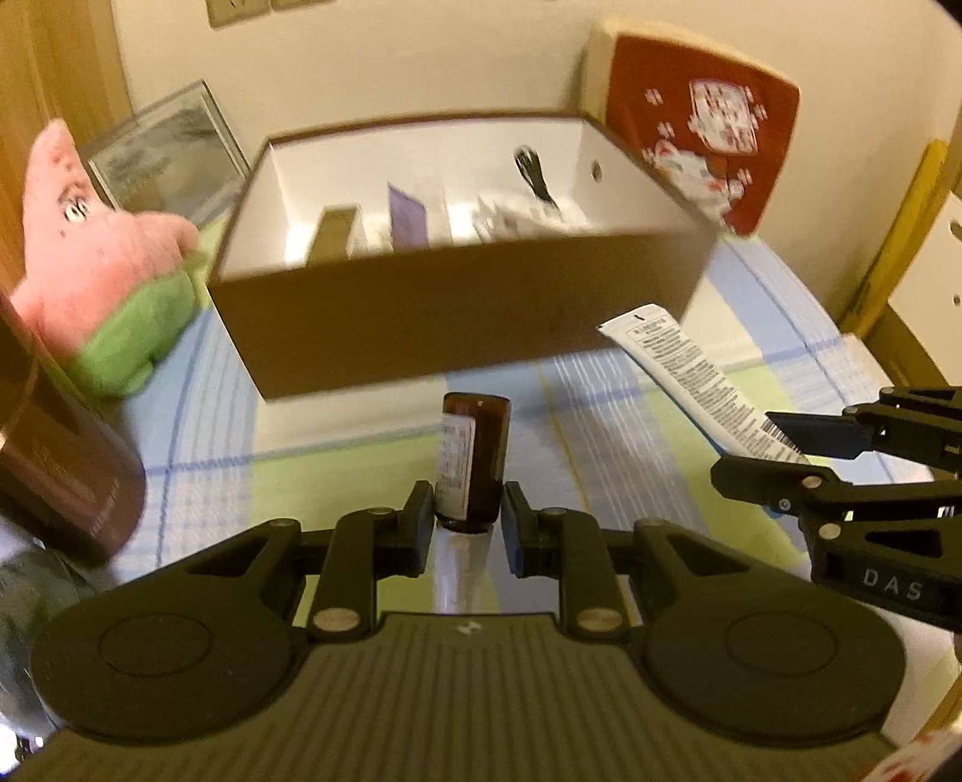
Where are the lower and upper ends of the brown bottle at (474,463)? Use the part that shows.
(465,532) and (482,394)
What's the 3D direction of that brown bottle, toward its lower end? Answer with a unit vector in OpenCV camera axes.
(-0.12, 0.96, -0.25)
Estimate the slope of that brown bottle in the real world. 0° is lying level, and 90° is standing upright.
22 degrees
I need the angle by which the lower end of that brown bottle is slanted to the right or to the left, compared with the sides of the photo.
7 degrees left
